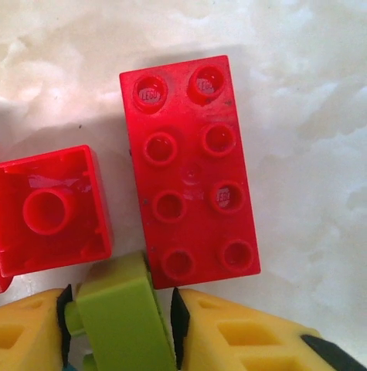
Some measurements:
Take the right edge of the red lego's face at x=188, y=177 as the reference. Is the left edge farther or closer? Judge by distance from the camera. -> closer
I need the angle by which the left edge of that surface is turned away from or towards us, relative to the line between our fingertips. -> away from us by 3°
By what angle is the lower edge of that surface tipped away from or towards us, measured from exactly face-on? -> away from us by 1°
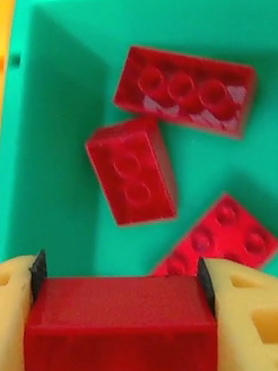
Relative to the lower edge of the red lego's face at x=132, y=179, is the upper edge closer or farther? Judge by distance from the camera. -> closer
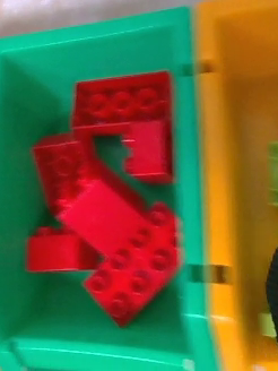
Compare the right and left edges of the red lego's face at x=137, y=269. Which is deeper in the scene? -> the left edge
